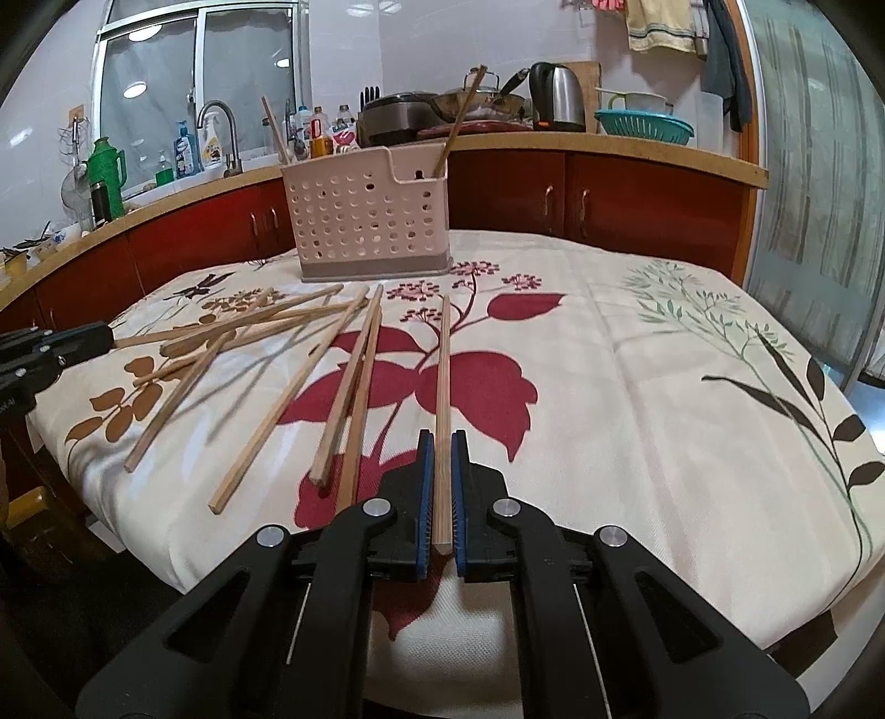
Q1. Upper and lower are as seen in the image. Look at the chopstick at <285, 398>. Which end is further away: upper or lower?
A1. the upper end

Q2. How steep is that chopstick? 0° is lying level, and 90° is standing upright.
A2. 1 degree

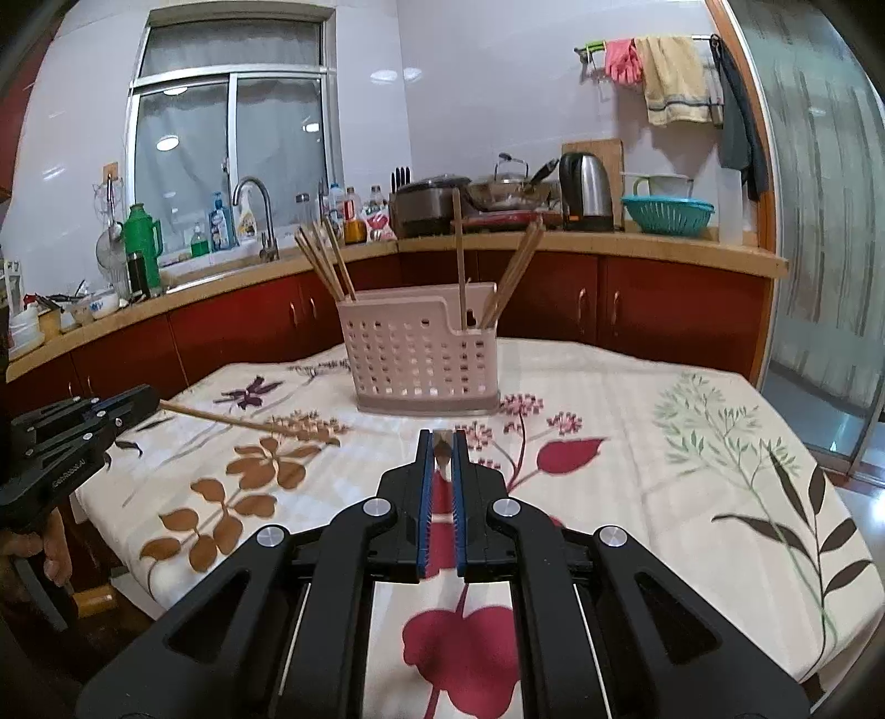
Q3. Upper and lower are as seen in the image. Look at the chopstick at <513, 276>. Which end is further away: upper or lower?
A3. the lower end

